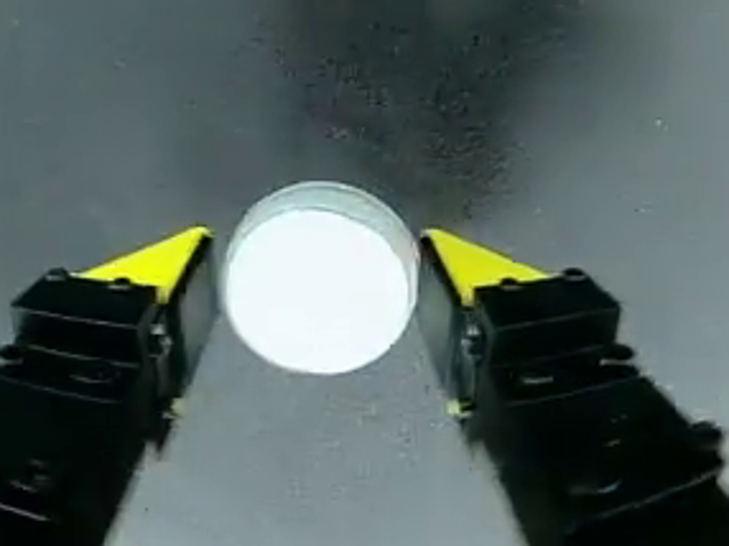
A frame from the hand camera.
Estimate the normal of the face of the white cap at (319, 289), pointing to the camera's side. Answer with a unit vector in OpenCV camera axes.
x=0.04, y=0.26, z=-0.97
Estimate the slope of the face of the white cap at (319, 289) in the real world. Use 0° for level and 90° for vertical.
3°
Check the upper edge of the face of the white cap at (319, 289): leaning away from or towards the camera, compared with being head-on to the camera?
towards the camera
